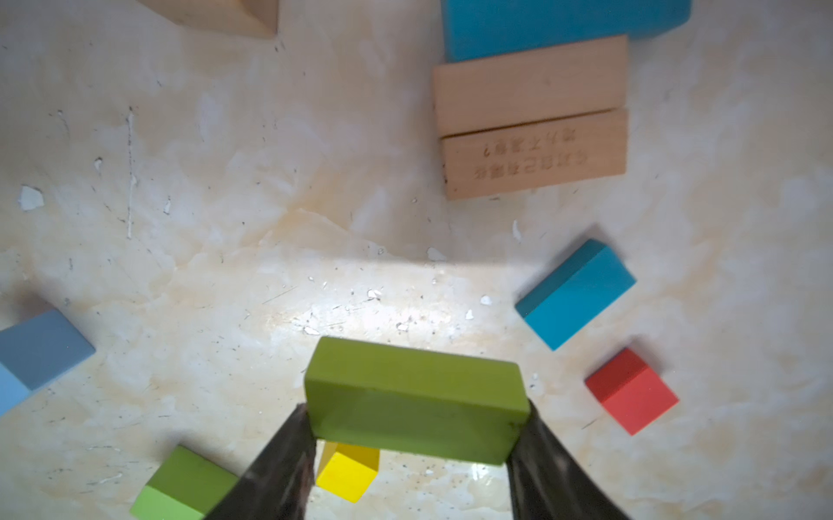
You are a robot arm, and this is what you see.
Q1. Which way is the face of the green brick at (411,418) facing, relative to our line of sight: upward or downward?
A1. Down.

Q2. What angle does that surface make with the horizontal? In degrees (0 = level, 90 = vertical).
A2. 14°.

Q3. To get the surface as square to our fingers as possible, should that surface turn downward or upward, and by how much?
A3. Turn it up by 2°.

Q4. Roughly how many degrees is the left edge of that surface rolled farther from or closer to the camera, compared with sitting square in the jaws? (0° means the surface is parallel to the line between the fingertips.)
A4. Farther by 4°.

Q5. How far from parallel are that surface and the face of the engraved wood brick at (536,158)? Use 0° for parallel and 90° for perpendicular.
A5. 15°.

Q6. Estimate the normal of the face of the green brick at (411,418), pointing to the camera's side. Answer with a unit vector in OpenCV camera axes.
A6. x=-0.05, y=0.50, z=-0.86

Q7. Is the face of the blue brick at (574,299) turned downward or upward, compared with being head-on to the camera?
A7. Down.

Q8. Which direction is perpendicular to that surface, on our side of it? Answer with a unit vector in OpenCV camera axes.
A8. x=0.02, y=0.28, z=-0.96

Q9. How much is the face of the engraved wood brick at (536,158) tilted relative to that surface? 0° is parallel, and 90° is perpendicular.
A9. 1°.

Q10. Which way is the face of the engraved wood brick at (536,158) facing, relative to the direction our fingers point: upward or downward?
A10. Up.

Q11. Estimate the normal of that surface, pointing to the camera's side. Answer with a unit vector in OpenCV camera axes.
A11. x=0.02, y=0.26, z=-0.96

